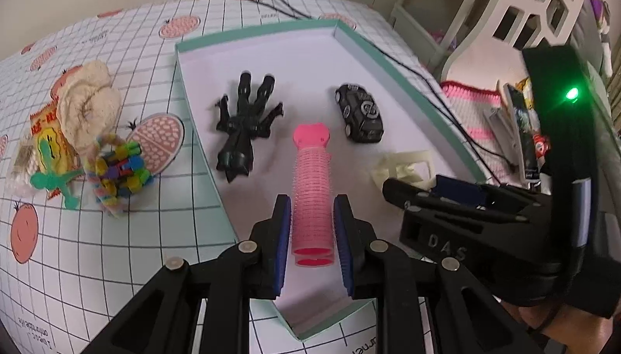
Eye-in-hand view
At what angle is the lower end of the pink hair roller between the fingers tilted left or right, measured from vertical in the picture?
right by 1 deg

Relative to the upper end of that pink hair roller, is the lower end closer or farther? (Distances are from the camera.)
closer

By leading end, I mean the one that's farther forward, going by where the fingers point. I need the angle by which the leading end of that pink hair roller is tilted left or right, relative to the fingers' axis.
0 deg

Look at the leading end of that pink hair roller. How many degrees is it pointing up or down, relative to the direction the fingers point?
up by 27 deg

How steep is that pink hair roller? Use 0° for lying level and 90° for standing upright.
13 deg

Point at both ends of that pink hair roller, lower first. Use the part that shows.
(314, 267) and (311, 123)

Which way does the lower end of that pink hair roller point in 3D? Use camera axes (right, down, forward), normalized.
x=0.01, y=0.78, z=-0.63

